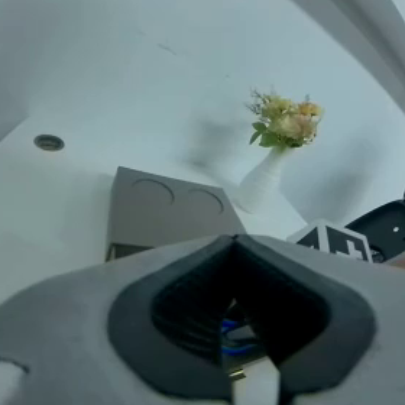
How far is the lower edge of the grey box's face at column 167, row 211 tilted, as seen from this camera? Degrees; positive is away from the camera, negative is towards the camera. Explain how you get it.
Normal (right, down, forward): (0.39, -0.74, -0.55)
Result: -48

